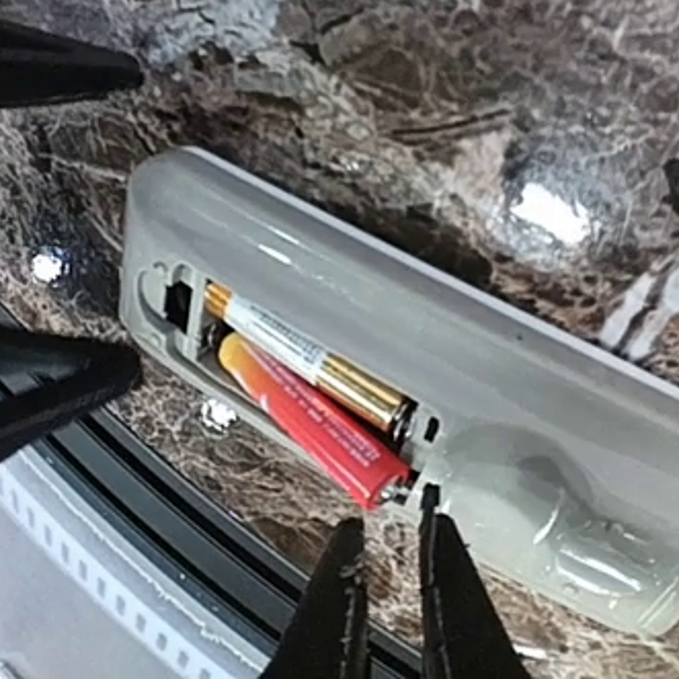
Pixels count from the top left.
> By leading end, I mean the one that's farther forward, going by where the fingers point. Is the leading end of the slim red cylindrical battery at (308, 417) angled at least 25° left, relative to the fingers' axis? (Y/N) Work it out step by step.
Ends: left (222, 341); right (396, 491)
Axis, right to left (right, down, forward): x=-0.70, y=-0.55, z=0.45
Fingers: x=0.07, y=-0.61, z=0.79
Result: Y
